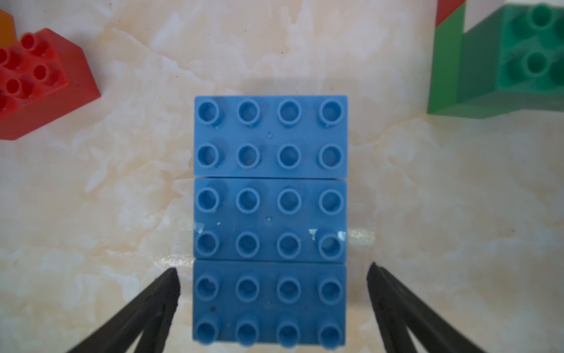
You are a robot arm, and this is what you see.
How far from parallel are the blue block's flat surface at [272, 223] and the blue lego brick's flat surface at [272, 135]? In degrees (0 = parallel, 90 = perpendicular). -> 1°
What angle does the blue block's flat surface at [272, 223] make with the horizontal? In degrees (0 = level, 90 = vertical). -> 1°
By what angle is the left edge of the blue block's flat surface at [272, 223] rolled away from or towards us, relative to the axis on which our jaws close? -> away by 1°
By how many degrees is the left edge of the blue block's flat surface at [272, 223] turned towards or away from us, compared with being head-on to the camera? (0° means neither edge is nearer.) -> away by 3°
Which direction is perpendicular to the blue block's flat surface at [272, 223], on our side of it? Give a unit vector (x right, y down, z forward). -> x=0.00, y=0.00, z=-1.00
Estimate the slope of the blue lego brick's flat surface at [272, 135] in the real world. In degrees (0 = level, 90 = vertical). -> 1°
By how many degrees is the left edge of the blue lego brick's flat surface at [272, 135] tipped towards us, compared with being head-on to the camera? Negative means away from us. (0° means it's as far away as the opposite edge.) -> -3
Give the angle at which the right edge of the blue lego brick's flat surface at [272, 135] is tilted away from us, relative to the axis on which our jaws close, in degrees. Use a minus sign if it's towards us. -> -2
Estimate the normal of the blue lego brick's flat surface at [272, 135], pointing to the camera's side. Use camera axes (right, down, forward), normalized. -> x=-0.01, y=0.02, z=-1.00
